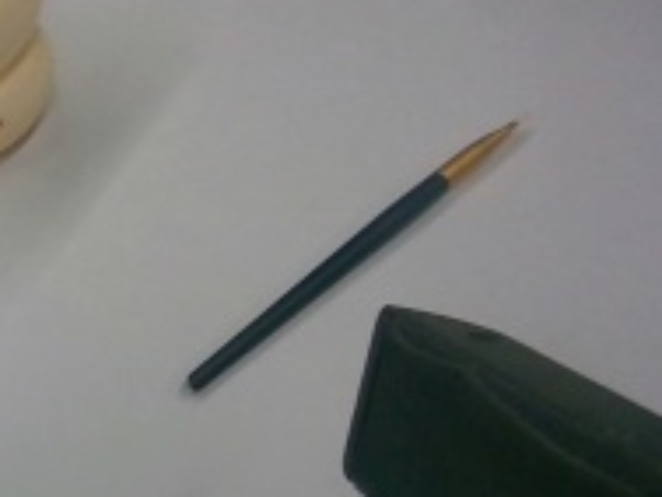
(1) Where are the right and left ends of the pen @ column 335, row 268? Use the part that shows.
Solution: column 514, row 122 and column 188, row 387
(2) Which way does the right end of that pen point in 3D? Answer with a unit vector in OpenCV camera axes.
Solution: [0.59, -0.52, 0.61]
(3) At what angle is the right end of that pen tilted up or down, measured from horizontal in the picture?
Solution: up by 39°
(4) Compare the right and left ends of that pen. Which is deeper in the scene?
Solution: right
